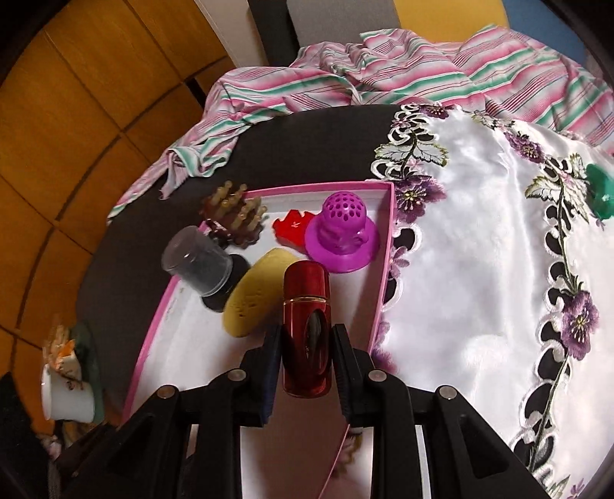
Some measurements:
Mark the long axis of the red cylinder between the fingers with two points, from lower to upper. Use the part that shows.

308,397 and 305,260

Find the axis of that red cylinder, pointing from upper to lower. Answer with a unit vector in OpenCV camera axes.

(0.02, 0.90, -0.44)

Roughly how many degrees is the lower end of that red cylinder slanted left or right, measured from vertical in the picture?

right by 1 degree

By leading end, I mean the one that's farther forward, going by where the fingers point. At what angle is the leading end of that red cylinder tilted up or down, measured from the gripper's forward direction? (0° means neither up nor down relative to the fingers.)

up by 53 degrees

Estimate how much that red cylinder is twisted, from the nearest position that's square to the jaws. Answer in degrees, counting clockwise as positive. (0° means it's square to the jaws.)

-1

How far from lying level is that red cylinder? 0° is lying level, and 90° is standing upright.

8 degrees

